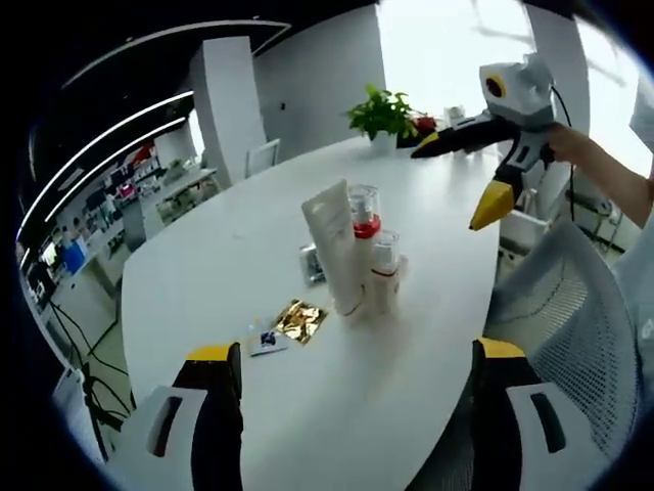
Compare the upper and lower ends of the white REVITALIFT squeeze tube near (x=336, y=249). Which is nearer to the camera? The upper end
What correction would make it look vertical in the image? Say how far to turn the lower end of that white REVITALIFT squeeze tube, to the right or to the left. Turn it to the left by 12°
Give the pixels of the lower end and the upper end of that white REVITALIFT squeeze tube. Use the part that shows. (x=350, y=314) and (x=323, y=183)
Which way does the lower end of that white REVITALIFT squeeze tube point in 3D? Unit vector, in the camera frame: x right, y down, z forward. x=0.20, y=0.84, z=0.50
